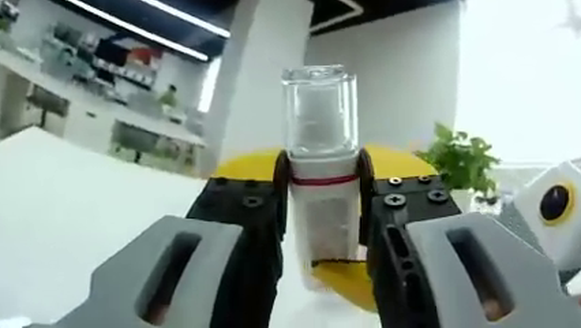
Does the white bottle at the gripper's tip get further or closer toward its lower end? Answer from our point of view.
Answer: Further
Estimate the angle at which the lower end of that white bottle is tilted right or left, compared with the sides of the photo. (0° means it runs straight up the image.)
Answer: 3 deg right
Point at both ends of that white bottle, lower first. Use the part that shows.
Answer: (329,287) and (319,66)
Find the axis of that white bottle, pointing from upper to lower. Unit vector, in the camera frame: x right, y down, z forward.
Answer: x=0.06, y=0.91, z=0.41
